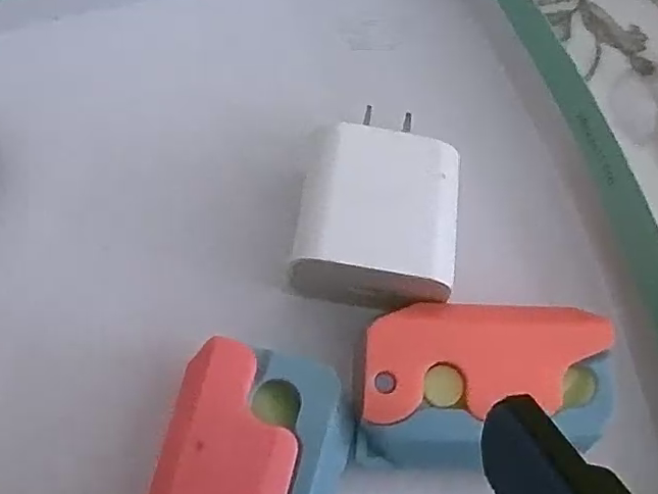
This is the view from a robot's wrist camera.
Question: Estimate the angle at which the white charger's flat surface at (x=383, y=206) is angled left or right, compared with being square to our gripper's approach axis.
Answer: Left by 3°.

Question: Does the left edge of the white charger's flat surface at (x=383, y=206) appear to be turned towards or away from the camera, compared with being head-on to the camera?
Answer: Towards the camera.

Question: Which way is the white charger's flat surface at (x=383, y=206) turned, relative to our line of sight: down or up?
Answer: Up.

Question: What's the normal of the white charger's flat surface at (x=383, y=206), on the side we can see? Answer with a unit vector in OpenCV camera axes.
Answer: (0.12, -0.39, -0.91)

